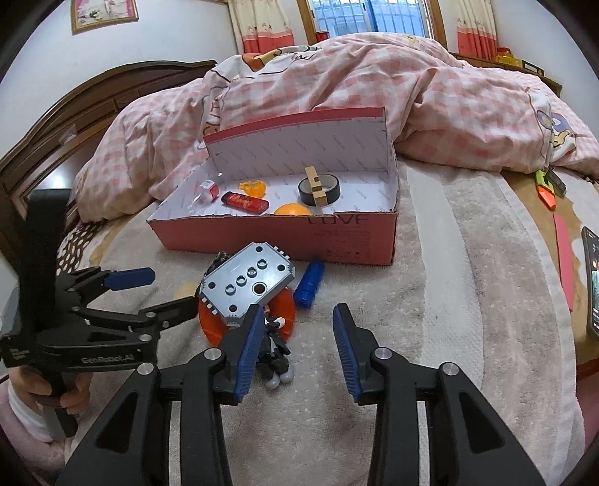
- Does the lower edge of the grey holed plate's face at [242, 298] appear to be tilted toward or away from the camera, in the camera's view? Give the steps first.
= Normal (right, down, forward): x=0.06, y=-0.60, z=-0.80
Result: toward
